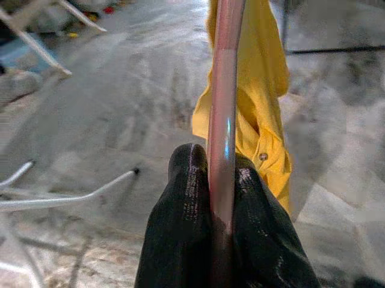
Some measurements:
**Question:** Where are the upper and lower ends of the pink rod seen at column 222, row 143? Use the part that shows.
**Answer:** column 224, row 0 and column 220, row 287

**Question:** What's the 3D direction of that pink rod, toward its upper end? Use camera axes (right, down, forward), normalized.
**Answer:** [0.05, -0.96, 0.26]

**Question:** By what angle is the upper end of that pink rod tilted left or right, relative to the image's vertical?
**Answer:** 1 degree right

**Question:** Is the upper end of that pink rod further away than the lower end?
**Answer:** Yes

